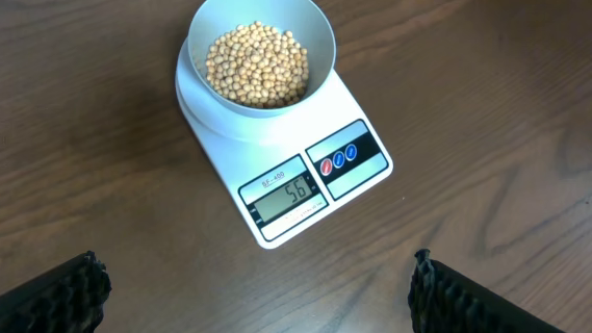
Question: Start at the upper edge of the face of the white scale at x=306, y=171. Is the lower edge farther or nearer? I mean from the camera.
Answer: Nearer

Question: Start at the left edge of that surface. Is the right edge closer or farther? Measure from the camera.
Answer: Farther

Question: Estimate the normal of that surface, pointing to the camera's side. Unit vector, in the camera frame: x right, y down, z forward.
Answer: x=0.24, y=-0.15, z=-0.96

